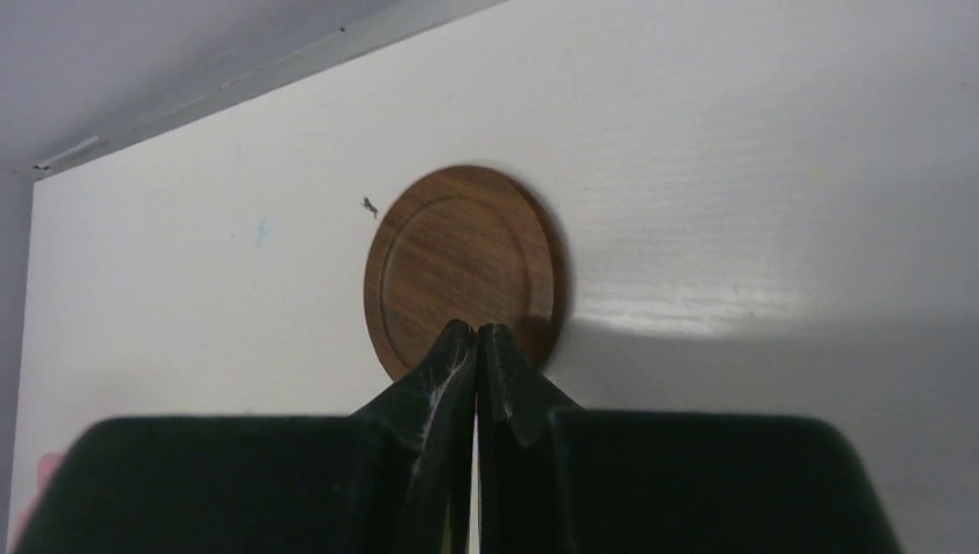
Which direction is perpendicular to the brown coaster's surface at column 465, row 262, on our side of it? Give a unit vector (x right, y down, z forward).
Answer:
x=-0.57, y=-0.05, z=-0.82
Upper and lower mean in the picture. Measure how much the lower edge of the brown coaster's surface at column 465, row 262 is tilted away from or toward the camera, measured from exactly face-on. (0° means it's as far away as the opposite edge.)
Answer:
5 deg toward
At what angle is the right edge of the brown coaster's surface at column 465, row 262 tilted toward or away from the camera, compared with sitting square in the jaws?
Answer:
36 deg toward
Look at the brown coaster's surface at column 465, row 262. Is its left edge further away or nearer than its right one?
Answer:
further away
